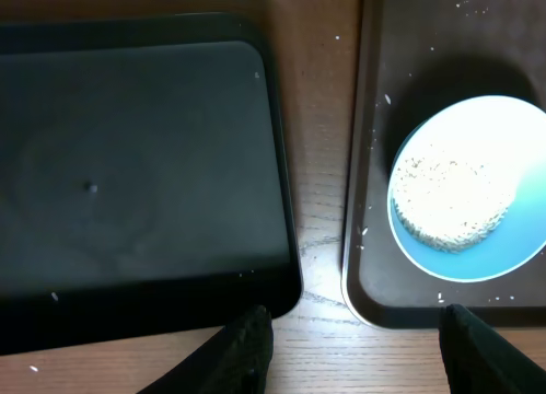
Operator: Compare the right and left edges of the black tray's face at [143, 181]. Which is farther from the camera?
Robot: The left edge
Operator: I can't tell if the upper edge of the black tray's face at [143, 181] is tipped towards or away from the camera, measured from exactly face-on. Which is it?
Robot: Towards the camera
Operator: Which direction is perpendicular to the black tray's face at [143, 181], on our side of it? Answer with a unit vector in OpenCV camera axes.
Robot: (-0.08, 0.31, -0.95)
